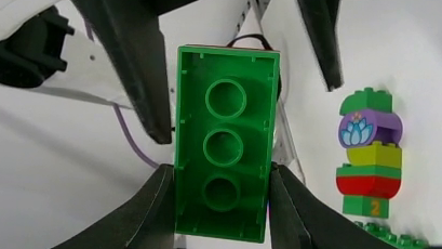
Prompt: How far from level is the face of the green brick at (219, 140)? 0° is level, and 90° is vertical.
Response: 67 degrees

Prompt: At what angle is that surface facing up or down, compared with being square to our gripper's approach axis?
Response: 38 degrees up

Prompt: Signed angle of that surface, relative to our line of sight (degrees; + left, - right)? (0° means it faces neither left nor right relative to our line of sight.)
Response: 8

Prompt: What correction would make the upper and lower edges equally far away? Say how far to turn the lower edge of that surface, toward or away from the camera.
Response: Turn it 15 degrees toward the camera

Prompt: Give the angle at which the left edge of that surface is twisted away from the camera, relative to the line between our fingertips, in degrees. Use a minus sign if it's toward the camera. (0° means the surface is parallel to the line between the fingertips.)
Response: 7

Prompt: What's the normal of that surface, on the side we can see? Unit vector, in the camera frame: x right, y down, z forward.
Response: [-0.13, 0.22, -0.97]

